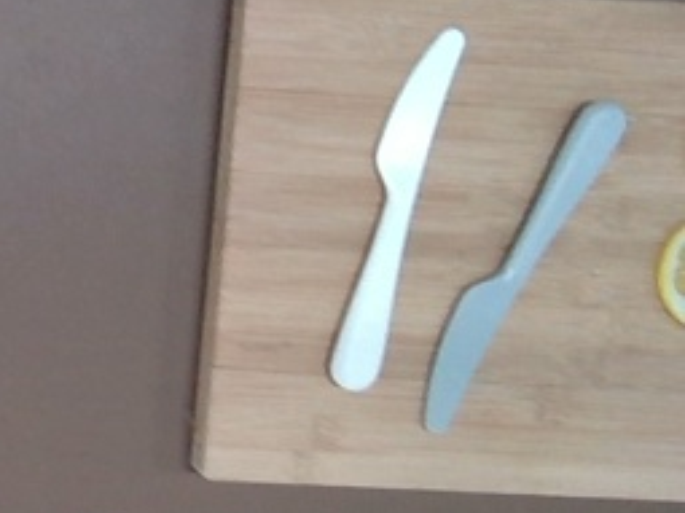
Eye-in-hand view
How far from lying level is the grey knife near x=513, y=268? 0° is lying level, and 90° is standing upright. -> 2 degrees
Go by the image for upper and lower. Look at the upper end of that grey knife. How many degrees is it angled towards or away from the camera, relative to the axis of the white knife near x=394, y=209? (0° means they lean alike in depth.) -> 9 degrees away
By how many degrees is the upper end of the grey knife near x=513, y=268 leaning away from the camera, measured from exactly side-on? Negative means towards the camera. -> 7
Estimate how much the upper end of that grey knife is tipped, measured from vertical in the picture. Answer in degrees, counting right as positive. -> 32
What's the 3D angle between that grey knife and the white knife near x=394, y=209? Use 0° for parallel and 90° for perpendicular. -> 18 degrees
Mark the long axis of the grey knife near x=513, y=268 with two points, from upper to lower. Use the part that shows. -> x=616, y=103 and x=417, y=423
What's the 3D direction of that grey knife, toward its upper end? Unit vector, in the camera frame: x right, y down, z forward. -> (0.49, -0.87, 0.06)
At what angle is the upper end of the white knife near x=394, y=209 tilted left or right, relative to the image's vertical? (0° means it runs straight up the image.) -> 13 degrees right
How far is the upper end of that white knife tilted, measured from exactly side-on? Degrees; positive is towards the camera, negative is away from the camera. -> 0
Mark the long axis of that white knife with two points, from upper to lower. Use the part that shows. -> x=436, y=25 and x=351, y=390
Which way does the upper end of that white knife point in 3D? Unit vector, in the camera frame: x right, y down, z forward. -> (0.22, -0.97, -0.06)
